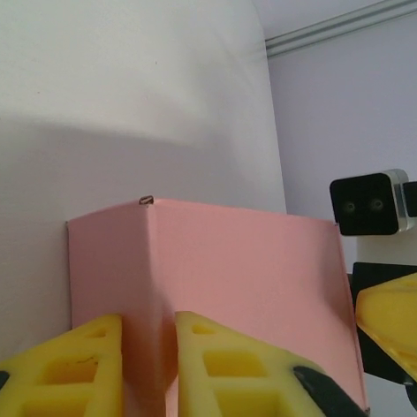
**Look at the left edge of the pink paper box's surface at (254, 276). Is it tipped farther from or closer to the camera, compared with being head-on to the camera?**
Closer to the camera.

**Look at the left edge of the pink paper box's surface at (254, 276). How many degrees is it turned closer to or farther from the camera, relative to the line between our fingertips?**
44° closer to the camera.

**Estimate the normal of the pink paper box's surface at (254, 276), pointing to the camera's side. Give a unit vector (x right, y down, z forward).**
[0.81, -0.15, -0.56]

